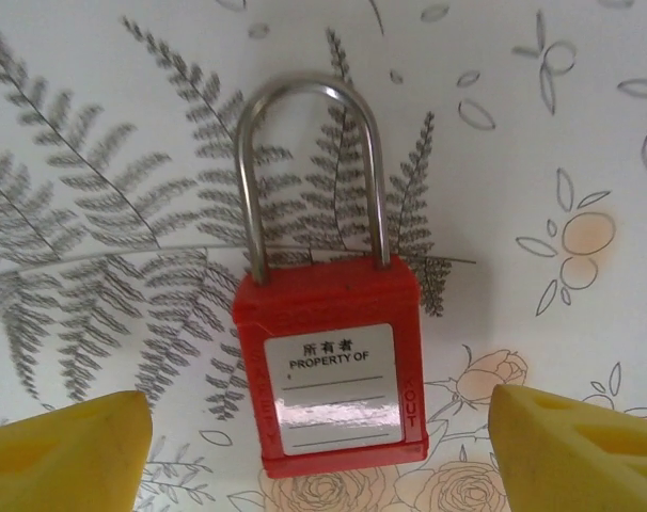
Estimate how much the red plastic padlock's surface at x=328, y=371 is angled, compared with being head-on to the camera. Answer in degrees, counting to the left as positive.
-5
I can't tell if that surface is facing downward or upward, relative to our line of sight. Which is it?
Downward
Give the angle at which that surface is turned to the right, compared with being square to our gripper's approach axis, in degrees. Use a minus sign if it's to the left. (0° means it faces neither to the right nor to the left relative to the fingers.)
2
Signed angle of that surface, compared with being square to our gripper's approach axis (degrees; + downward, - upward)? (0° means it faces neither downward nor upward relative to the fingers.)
-9
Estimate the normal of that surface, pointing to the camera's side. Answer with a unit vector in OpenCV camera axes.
[0.06, 0.28, -0.96]
